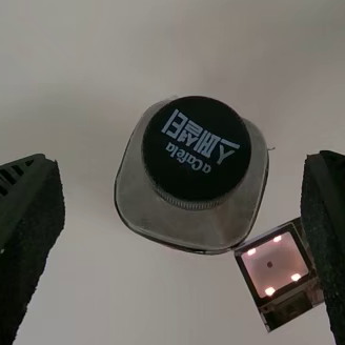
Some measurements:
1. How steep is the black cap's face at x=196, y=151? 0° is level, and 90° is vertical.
2°
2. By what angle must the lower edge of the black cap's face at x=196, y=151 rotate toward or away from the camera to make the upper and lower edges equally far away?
turn it away from the camera by 11°
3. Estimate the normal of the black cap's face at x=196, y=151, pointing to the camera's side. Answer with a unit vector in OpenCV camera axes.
x=-0.03, y=-0.14, z=-0.99
